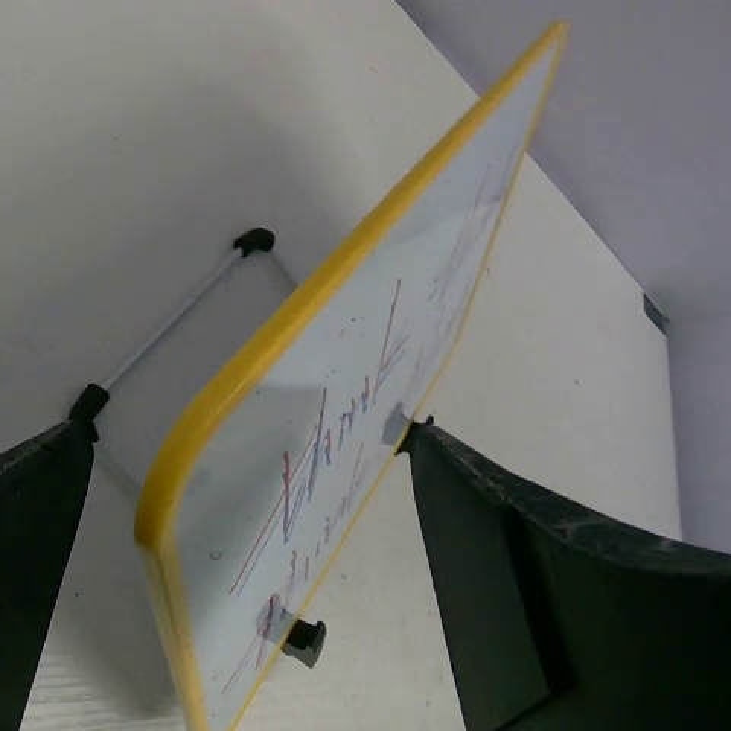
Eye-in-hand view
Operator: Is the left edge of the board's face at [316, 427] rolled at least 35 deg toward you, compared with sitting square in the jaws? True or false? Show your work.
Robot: Normal (right, down, forward): (0.89, 0.40, -0.21)
Line between the fingertips: (0.99, 0.00, 0.15)
Result: true
